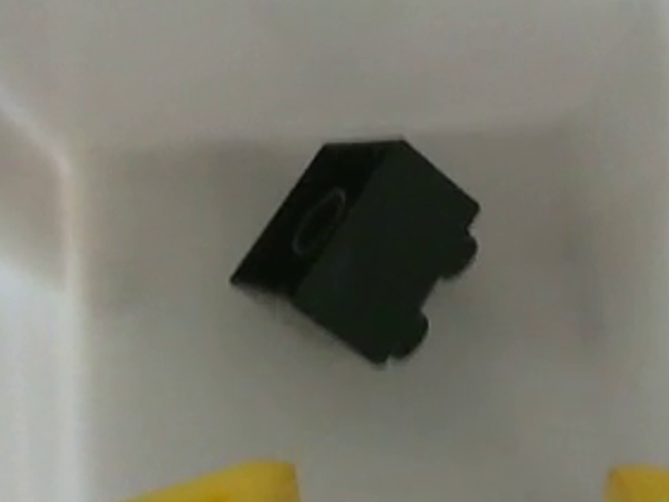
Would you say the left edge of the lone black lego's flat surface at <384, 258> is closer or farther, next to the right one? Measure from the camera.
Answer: closer
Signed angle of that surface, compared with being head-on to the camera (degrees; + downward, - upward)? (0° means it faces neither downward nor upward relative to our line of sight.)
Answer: 4
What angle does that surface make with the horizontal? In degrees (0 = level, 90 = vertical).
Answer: 19°
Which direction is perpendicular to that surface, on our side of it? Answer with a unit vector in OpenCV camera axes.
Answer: x=0.16, y=0.07, z=-0.99
